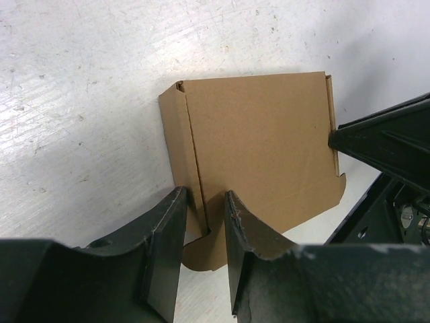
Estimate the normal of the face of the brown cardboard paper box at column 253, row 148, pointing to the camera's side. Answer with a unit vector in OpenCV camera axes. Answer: [0.52, 0.01, -0.85]
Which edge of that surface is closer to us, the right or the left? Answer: Left
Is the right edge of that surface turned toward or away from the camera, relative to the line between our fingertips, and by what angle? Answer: Away by 32°
